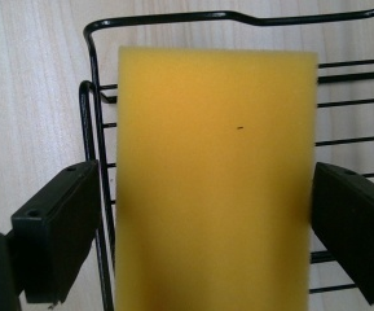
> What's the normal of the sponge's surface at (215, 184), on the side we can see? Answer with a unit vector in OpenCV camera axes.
(0.07, 0.04, -1.00)
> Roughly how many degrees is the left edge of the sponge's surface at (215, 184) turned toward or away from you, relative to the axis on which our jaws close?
2 deg toward me.
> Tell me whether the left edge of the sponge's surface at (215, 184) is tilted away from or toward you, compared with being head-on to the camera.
Toward me.
